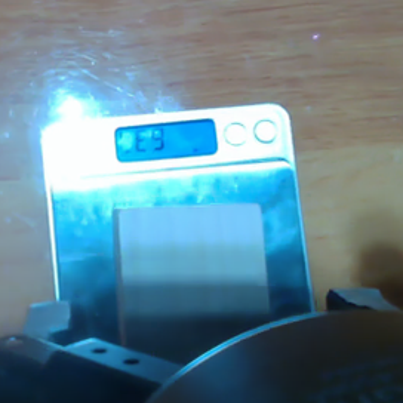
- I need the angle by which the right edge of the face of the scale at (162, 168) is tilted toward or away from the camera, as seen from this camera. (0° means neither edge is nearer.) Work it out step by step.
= Normal (right, down, forward): x=0.14, y=-0.08, z=-0.99
Result: away by 5°
